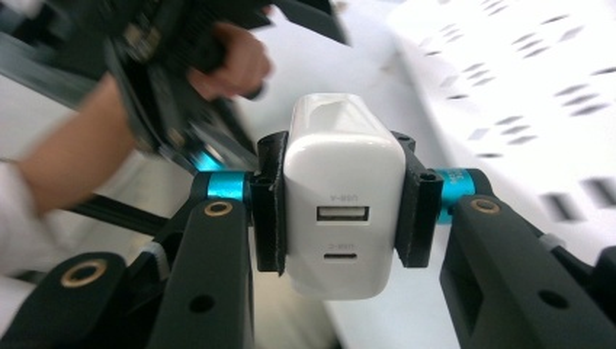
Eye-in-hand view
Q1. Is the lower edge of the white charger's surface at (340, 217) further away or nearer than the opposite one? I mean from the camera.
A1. further away

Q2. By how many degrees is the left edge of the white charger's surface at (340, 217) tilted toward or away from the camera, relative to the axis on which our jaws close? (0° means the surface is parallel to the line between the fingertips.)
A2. away by 2°

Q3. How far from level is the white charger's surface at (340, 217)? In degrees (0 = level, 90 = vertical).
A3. 61°

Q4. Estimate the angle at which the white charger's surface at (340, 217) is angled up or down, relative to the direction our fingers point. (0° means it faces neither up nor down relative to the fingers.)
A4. down by 4°

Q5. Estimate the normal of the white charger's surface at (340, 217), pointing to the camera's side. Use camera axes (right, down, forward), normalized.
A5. x=-0.02, y=0.37, z=-0.93

